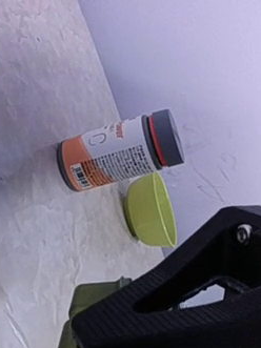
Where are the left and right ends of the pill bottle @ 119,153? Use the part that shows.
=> 60,172 and 178,135
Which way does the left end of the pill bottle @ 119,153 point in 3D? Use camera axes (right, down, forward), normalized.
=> (-0.94, 0.28, 0.21)
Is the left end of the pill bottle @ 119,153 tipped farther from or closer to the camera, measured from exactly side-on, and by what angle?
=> 13° farther from the camera.
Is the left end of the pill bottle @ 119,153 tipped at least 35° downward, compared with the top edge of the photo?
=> Nope.
